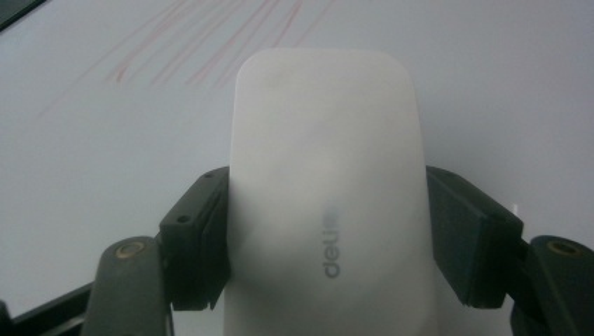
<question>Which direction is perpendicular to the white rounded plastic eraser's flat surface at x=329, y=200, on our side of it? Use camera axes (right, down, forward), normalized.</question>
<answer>x=0.03, y=-0.21, z=-0.98</answer>
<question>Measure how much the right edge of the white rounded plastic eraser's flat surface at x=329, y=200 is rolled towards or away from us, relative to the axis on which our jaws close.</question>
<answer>1 degree away from us</answer>
